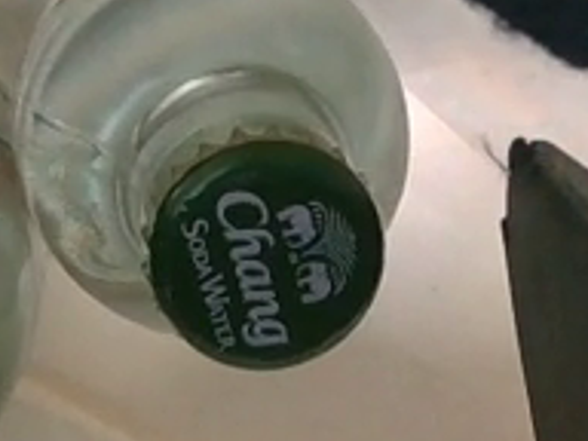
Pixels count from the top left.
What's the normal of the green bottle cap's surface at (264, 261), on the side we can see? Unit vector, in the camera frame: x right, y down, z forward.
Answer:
(0.17, 0.31, -0.93)
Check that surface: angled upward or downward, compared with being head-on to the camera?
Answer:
Down.
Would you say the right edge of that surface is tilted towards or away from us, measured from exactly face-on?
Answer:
Away.
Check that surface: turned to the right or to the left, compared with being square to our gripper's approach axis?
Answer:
Right.
